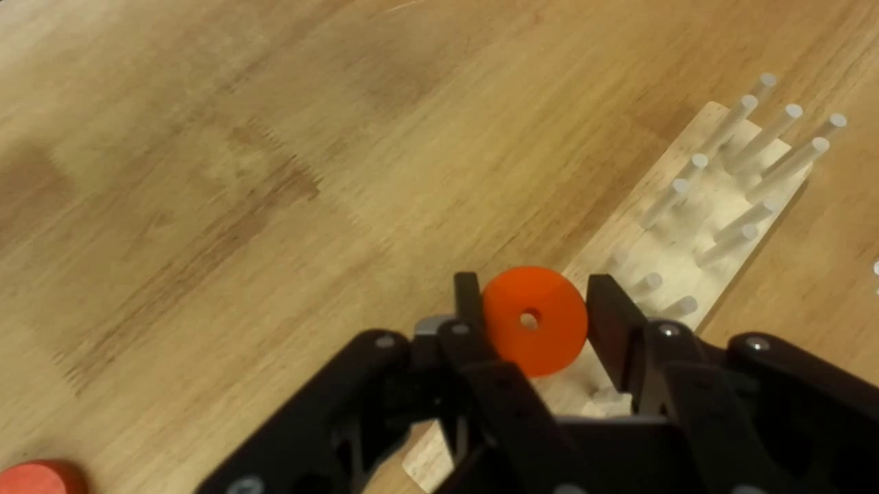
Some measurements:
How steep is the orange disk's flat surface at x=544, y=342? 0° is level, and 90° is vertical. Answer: 5 degrees.
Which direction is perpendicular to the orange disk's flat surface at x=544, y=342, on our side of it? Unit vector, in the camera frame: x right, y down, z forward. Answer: [-0.03, -0.28, -0.96]
